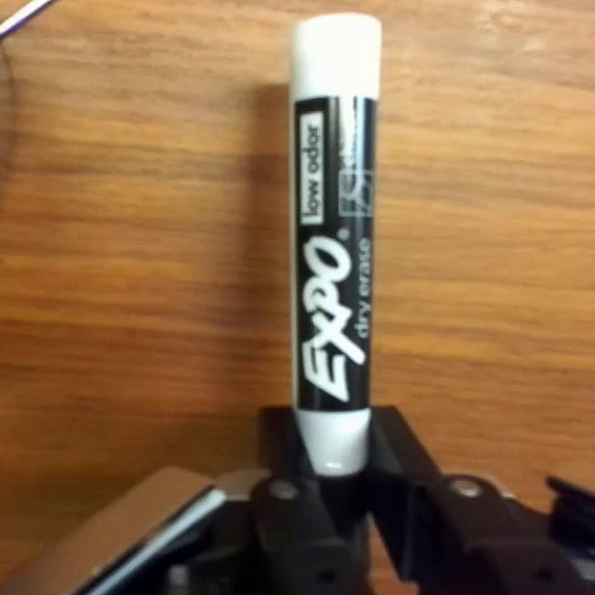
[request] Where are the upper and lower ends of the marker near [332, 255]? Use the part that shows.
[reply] [335, 14] and [329, 476]
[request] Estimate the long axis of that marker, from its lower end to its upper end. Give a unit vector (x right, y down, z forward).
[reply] x=0.00, y=-0.99, z=-0.11
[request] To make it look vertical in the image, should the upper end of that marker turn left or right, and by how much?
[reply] turn it left by 1°
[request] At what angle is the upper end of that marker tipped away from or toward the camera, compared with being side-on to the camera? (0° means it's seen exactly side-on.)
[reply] toward the camera by 4°
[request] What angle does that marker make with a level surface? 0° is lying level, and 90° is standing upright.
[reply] 1°
